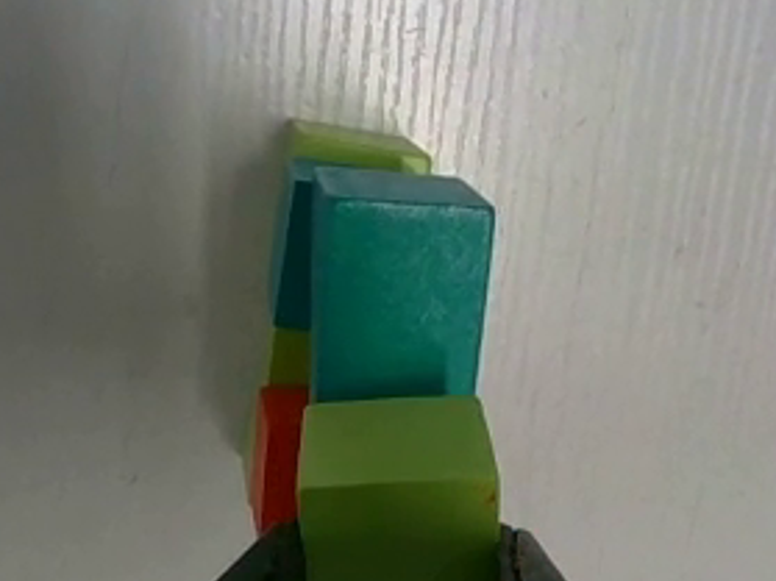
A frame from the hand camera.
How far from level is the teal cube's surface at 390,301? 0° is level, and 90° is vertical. 5 deg
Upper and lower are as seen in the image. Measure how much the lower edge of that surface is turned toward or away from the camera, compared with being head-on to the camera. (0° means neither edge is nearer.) away from the camera by 13 deg
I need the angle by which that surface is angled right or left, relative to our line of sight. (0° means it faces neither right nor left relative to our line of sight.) right by 7 deg
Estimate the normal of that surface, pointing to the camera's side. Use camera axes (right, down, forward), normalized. [0.12, 0.21, -0.97]
